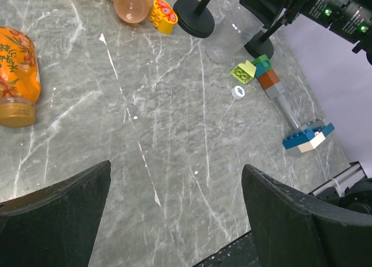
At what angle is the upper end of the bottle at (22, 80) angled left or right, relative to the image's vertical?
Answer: 1 deg right
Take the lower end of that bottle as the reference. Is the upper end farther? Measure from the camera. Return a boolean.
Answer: True
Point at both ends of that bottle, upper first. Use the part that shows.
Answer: (22, 31) and (21, 127)
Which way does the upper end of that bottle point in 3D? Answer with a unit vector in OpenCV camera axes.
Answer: x=-0.08, y=-0.99, z=0.15
